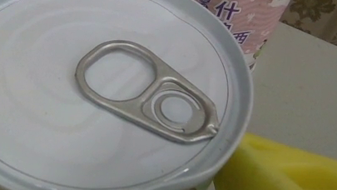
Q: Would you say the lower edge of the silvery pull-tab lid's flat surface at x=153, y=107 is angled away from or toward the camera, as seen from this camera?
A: Toward
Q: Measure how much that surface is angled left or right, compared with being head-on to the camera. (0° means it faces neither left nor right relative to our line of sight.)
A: Right by 15 degrees
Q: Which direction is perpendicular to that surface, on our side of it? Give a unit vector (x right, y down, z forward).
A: [0.23, -0.66, -0.72]
